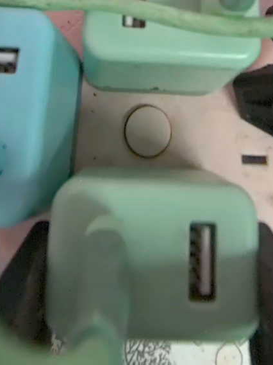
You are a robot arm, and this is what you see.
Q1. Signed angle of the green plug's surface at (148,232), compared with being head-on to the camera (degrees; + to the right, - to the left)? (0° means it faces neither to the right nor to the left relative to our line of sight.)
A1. 2

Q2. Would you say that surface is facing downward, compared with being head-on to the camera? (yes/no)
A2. Yes

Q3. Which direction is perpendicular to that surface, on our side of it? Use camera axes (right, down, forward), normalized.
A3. [0.00, 0.13, -0.99]

